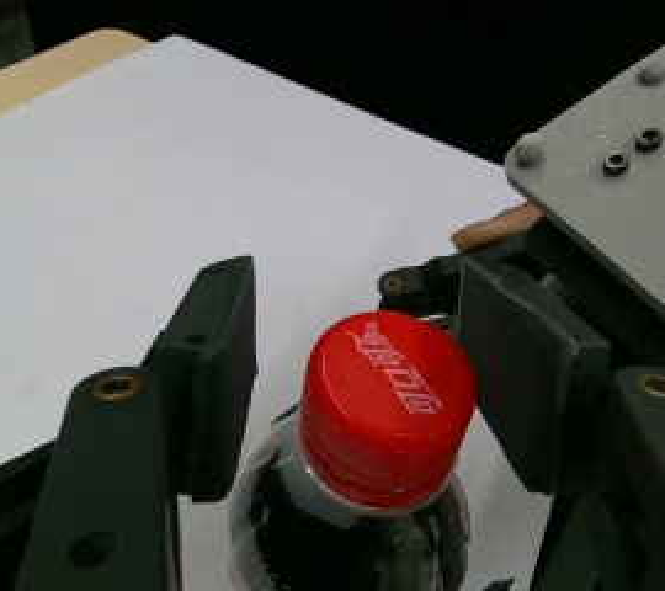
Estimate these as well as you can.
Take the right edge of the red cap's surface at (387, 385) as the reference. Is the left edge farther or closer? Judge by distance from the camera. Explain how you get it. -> Normal (right, down, forward): (0.10, -0.74, -0.67)
Result: Closer.
